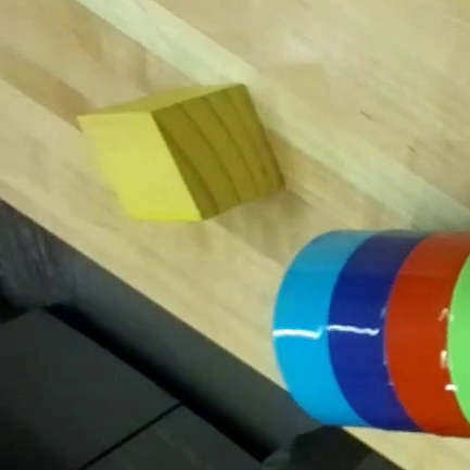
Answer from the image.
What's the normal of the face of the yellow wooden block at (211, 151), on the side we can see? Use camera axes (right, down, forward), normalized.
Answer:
[0.63, -0.01, -0.78]
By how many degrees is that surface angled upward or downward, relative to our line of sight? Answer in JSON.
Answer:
{"direction": "up", "degrees": 4}
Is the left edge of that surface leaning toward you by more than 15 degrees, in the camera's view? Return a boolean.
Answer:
True
